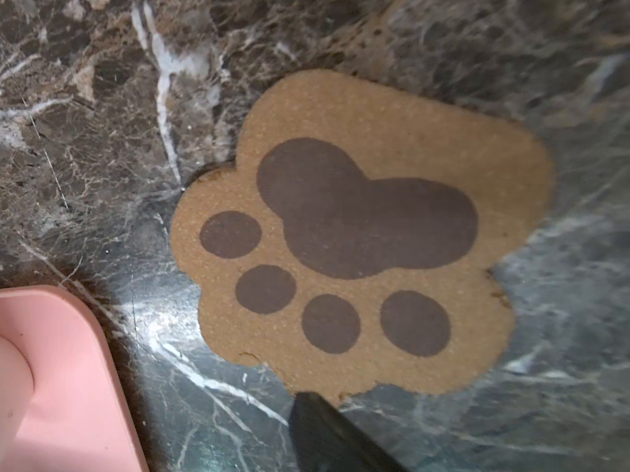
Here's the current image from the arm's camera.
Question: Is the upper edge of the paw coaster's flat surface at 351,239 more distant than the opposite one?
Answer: No.

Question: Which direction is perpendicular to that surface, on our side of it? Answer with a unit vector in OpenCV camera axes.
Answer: [0.02, 0.35, -0.94]

